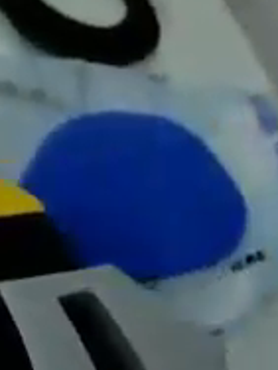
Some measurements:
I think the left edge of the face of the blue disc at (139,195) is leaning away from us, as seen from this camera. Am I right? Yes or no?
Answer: No
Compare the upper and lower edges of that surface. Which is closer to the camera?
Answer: The lower edge
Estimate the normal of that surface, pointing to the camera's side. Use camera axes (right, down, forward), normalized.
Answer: x=0.55, y=-0.40, z=-0.73
